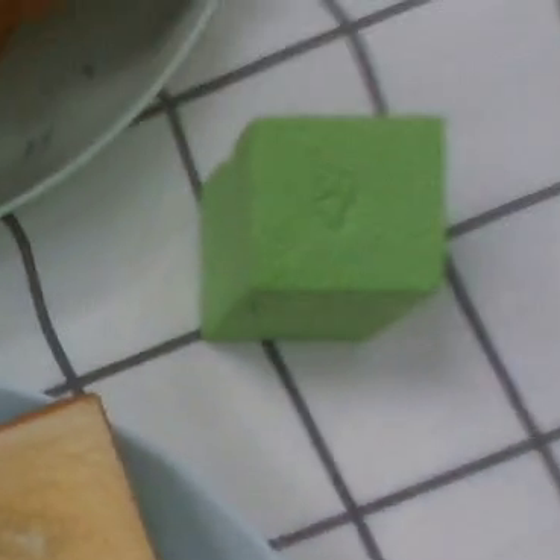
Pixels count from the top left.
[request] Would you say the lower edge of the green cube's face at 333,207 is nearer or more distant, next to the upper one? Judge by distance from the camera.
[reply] Nearer
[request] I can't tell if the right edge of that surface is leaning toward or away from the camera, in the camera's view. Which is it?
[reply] Away
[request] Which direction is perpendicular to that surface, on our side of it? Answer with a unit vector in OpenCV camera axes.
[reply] (0.29, -0.25, -0.92)
